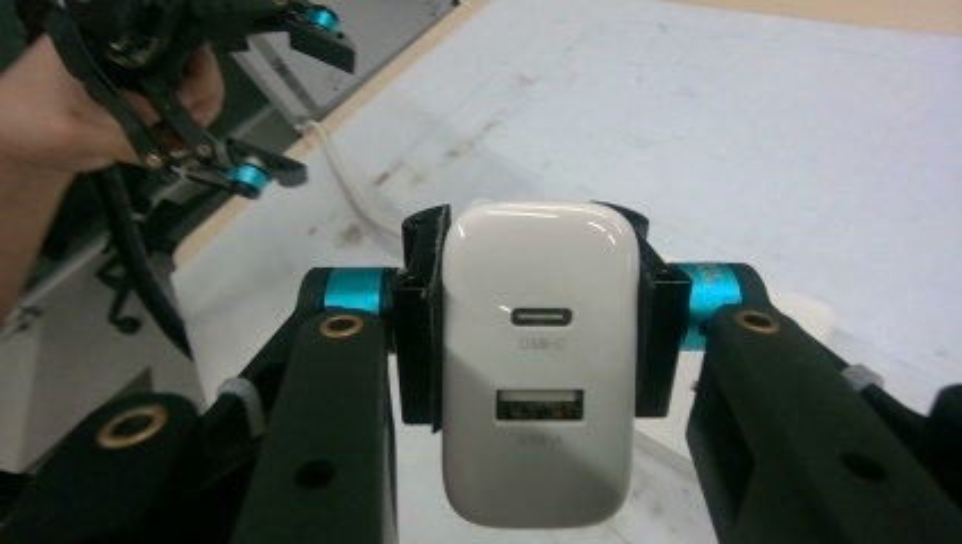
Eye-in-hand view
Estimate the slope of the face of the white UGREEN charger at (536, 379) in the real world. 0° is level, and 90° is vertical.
46 degrees.
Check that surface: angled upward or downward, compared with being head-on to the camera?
Downward.
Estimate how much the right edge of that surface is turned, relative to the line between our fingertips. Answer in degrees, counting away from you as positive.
-4
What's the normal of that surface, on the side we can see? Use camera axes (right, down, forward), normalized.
x=-0.05, y=0.08, z=-1.00
